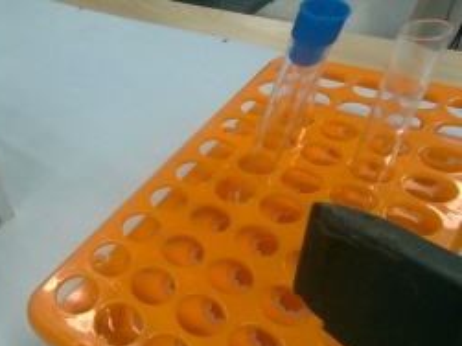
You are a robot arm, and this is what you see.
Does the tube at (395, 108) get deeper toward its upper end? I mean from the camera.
no
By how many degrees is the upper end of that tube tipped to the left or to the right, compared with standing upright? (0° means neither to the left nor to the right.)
4° to the left
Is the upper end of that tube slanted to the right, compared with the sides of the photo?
yes
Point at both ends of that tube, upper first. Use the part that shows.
(431, 21) and (365, 182)
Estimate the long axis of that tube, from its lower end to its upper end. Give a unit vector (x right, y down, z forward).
x=-0.01, y=-0.67, z=-0.74
